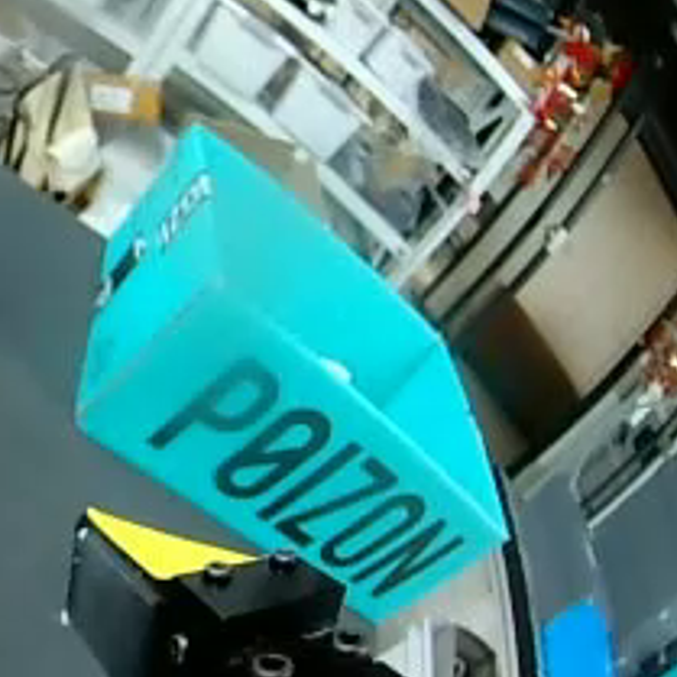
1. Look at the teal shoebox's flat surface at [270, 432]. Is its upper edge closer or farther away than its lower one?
Closer
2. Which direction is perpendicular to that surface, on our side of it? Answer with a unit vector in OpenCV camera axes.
(0.18, 0.57, -0.81)
